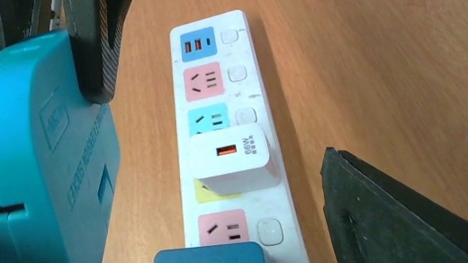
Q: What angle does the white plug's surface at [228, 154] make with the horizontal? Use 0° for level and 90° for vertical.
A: 3°
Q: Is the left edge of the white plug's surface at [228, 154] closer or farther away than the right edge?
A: farther away
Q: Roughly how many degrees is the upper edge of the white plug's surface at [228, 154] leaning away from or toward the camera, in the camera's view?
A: 16° away
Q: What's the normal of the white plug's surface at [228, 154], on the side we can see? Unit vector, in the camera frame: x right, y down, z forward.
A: x=-0.22, y=-0.32, z=-0.92
